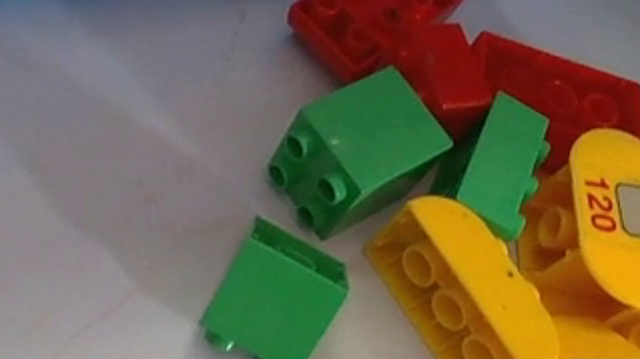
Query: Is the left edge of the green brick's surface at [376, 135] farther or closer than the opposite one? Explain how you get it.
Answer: Normal (right, down, forward): x=0.36, y=-0.50, z=-0.79
Result: closer
